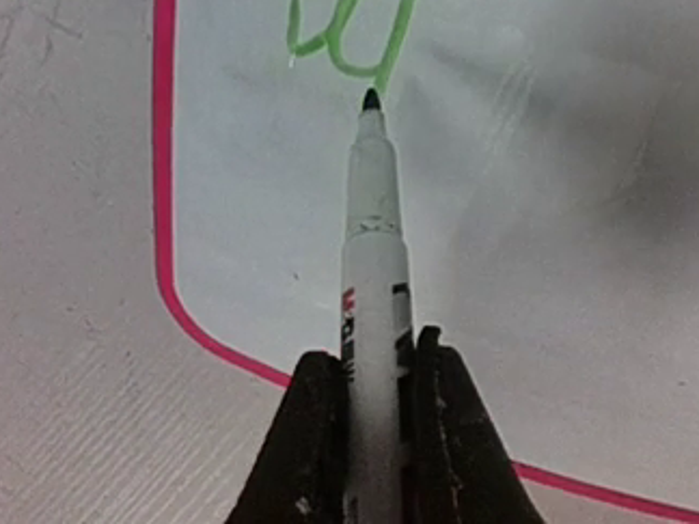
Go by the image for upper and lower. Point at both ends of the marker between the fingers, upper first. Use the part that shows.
<372, 91> and <381, 523>
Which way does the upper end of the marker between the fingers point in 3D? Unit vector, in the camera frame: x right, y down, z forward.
(0.01, -0.75, 0.66)
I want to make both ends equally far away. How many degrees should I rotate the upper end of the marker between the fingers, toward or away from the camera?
turn it 42 deg toward the camera
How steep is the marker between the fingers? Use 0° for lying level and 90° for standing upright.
29 deg
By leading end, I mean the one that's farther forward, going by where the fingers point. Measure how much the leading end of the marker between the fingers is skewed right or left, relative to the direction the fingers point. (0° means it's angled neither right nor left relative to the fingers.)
1 deg left
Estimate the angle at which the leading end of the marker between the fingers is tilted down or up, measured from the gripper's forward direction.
3 deg up
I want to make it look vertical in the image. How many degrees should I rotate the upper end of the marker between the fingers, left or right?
turn it 1 deg right
